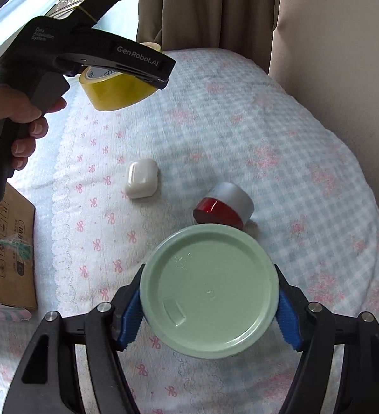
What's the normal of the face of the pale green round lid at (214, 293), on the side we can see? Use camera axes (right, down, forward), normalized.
[-0.12, -0.39, -0.91]
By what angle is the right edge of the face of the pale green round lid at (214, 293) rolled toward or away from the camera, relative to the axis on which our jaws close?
2° toward the camera.
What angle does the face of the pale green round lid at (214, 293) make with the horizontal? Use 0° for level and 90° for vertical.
4°.
